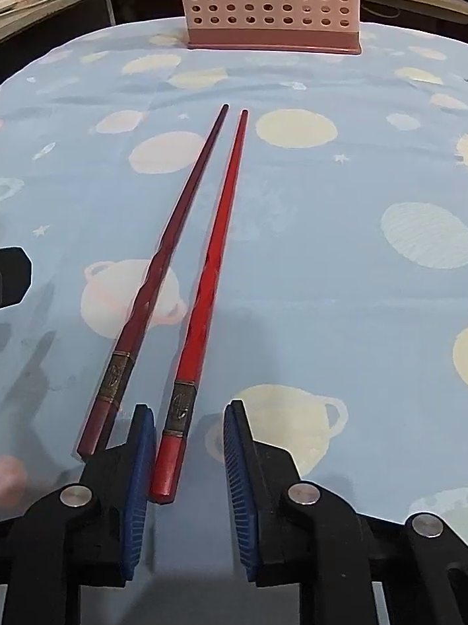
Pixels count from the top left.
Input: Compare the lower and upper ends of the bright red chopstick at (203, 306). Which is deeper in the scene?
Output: Upper
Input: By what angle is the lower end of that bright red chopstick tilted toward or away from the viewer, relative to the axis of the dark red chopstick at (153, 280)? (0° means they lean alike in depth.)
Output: Toward by 1 degree
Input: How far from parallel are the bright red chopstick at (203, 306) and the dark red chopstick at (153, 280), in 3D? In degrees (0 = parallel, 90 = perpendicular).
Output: 3 degrees
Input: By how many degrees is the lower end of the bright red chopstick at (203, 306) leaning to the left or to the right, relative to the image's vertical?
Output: Left by 12 degrees
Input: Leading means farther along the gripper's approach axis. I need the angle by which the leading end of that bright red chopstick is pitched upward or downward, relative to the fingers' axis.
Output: Up by 39 degrees
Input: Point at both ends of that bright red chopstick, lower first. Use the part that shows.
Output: (159, 503) and (245, 110)
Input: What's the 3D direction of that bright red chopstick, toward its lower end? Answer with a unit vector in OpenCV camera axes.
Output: (-0.13, 0.79, -0.60)
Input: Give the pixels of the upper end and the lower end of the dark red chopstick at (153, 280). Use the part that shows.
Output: (226, 104) and (86, 459)
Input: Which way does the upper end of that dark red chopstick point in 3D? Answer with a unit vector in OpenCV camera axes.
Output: (0.18, -0.79, 0.59)
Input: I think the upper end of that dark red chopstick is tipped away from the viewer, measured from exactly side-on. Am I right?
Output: Yes
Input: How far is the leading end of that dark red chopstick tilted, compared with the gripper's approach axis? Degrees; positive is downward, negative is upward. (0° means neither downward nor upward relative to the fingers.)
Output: -41
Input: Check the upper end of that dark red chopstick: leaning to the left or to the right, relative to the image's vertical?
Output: Right
